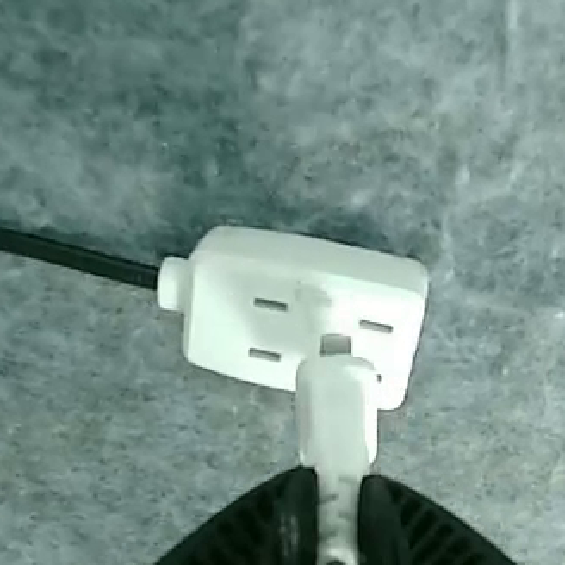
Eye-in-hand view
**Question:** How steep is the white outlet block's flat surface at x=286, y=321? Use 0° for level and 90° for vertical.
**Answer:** 5°

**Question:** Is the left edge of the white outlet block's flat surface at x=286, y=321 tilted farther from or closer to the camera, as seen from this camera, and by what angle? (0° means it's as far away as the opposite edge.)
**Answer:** farther by 13°

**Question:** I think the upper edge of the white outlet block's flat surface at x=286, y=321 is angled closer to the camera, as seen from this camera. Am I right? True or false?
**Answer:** true

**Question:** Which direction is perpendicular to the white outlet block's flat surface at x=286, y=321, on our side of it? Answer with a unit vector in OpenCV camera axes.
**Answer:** x=-0.21, y=0.36, z=-0.91

